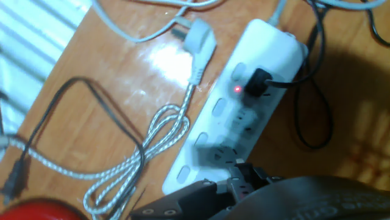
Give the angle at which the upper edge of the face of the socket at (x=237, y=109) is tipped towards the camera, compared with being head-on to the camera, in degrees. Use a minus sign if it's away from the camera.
7
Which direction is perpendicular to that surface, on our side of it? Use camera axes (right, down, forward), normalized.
[-0.03, 0.12, -0.99]
